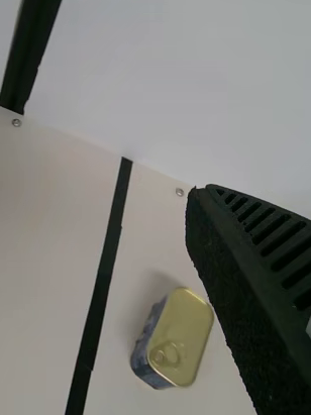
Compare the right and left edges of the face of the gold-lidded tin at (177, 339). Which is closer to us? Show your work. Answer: Normal (right, down, forward): [0.45, -0.47, -0.76]
Result: Left.
